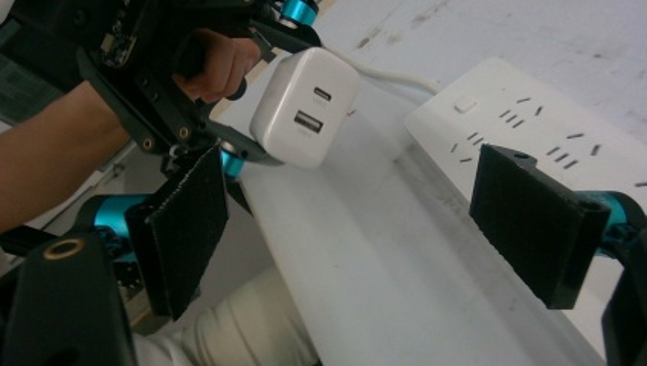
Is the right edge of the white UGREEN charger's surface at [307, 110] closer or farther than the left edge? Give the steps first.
Normal (right, down, forward): x=0.33, y=0.18, z=-0.92
Result: farther

